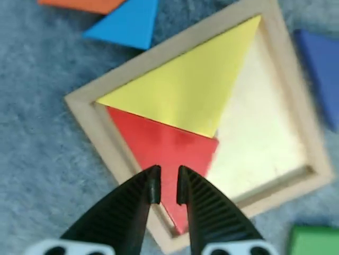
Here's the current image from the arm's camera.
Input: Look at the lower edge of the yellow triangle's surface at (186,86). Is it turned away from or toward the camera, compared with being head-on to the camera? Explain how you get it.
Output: Normal (right, down, forward): x=0.03, y=0.30, z=-0.95
Result: away from the camera
